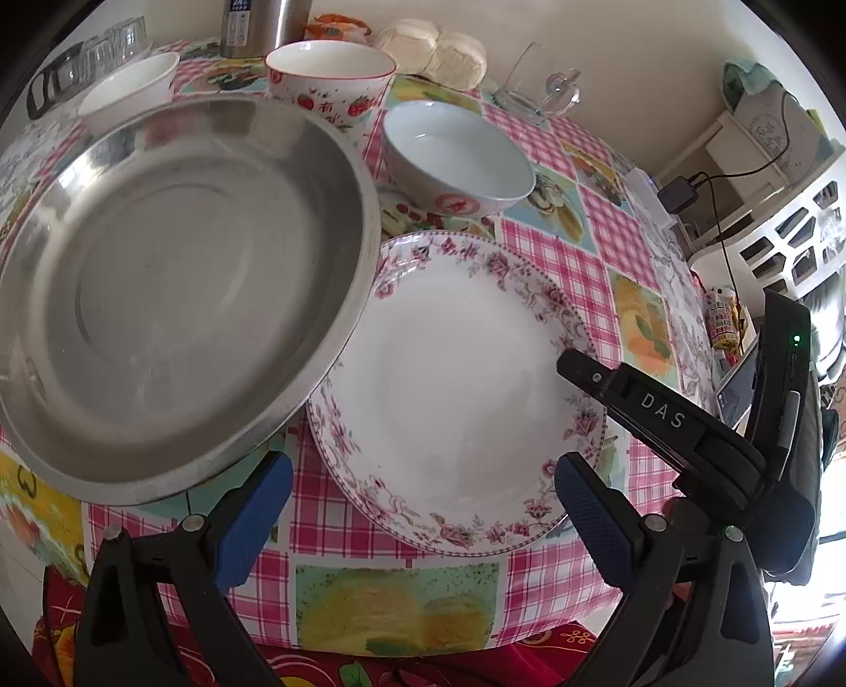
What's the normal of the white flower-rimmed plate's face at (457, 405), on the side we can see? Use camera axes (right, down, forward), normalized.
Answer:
x=0.32, y=-0.34, z=-0.88
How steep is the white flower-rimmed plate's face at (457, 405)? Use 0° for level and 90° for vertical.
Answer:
0 deg.
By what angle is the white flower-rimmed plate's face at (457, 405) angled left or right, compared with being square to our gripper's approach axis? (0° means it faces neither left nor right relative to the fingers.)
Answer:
21 deg right.
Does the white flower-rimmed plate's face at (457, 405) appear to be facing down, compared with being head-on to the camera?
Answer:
Nope.
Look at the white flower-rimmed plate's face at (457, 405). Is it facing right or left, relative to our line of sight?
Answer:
Right.
